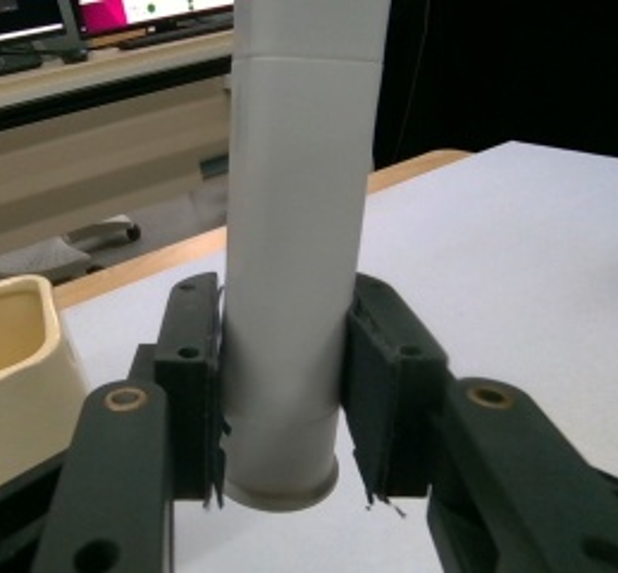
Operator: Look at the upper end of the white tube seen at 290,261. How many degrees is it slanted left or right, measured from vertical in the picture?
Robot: right by 4°
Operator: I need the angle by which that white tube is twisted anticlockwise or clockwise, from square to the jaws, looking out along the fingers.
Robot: clockwise by 2°
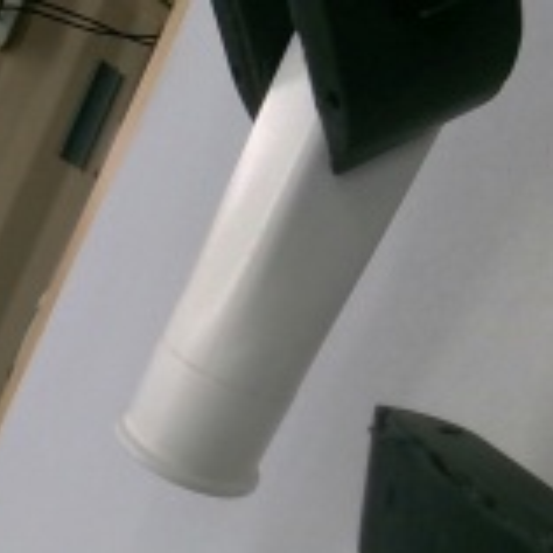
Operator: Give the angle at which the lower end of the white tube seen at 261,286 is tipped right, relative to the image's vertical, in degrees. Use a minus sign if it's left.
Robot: -25
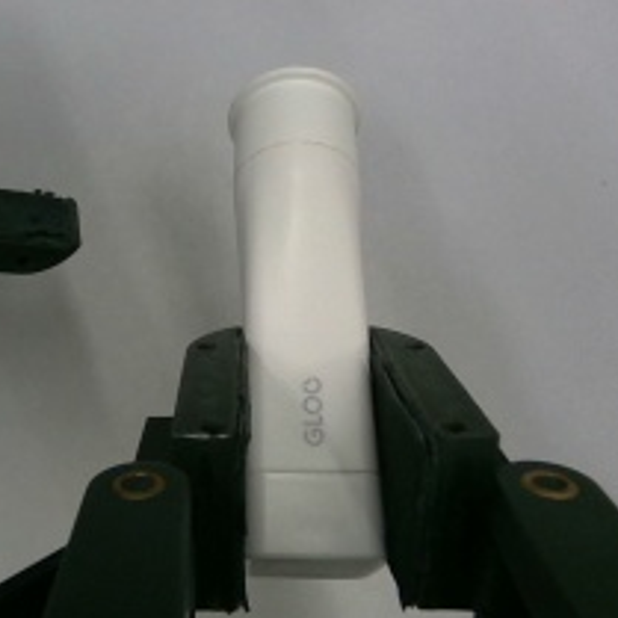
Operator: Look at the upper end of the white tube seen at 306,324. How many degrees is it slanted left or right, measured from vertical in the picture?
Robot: left by 3°
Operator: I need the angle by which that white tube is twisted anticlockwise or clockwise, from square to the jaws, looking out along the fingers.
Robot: anticlockwise by 2°
